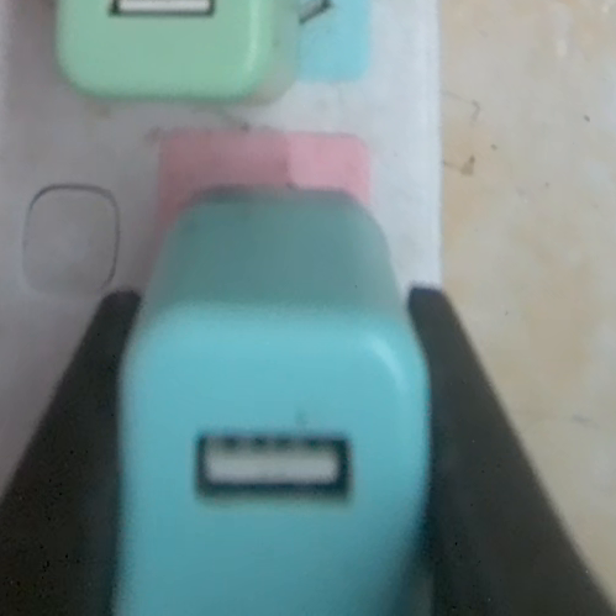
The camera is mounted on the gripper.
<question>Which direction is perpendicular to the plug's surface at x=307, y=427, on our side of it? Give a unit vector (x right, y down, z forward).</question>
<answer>(0.05, 0.38, -0.92)</answer>
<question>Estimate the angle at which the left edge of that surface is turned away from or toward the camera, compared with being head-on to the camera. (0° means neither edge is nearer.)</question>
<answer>3° toward the camera</answer>
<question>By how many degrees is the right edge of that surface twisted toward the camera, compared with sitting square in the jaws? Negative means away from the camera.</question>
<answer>0</answer>
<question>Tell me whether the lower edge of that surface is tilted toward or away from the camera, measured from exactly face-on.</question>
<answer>away from the camera</answer>
